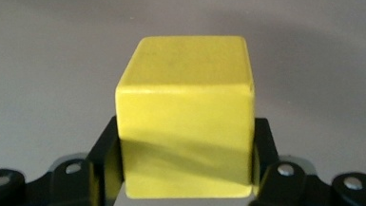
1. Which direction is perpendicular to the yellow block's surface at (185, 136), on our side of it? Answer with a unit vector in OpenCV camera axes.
x=-0.04, y=0.44, z=-0.90
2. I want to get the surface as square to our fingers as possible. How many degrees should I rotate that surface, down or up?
Turn it up by 4°
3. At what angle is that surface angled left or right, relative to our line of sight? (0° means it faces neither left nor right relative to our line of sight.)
Left by 2°
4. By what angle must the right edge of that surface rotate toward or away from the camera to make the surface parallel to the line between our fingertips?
Turn it toward the camera by 2°
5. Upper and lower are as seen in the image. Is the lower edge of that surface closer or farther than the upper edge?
Farther
